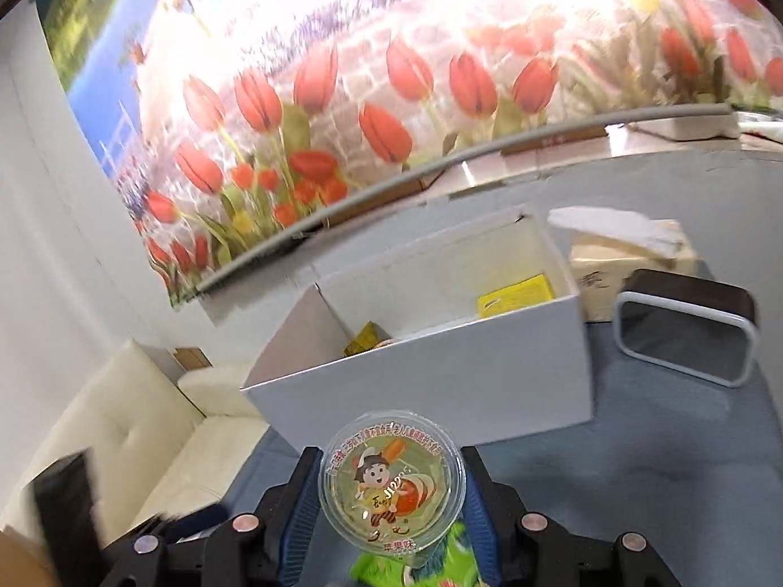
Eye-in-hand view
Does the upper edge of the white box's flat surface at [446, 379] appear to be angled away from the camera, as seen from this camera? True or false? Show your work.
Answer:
Normal (right, down, forward): [-0.16, 0.49, -0.85]
Result: false
